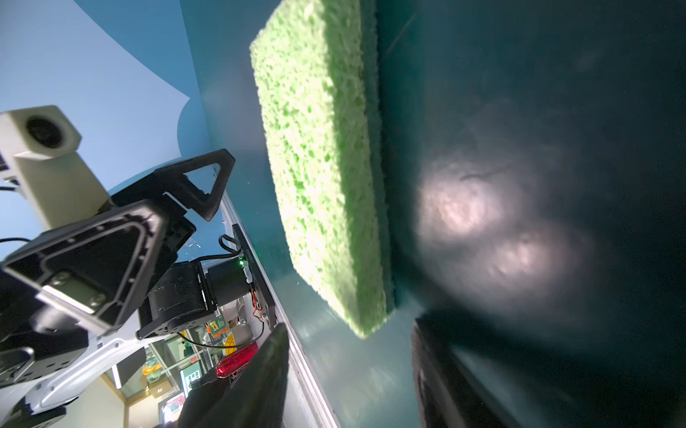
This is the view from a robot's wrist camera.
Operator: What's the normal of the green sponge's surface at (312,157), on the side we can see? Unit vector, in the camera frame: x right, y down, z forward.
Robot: (-0.79, 0.28, -0.55)
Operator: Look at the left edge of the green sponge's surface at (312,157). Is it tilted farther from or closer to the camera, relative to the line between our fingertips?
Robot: farther
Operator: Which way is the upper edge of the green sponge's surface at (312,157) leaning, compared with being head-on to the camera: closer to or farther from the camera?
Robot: closer
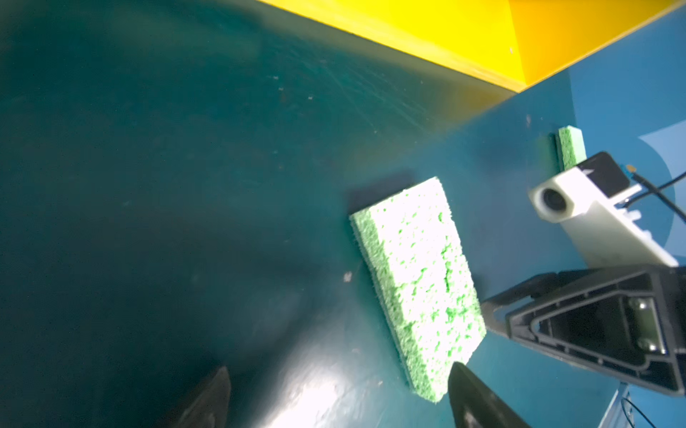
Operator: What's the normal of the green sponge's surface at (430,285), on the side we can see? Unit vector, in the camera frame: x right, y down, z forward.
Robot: (0.51, -0.17, -0.84)
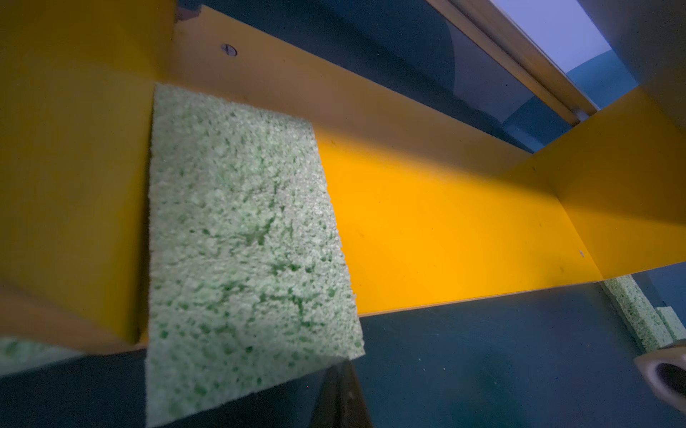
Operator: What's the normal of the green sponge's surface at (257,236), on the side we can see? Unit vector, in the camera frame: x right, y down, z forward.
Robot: (0.45, -0.46, -0.76)
